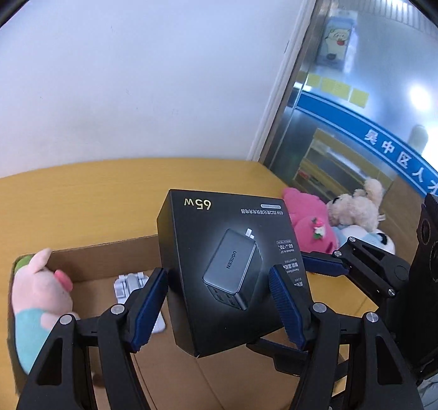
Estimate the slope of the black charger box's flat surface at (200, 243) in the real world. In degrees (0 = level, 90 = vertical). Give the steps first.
Normal (right, down, forward): (0.43, -0.40, -0.81)
Up: (0.25, -0.79, -0.56)
Result: 29 deg
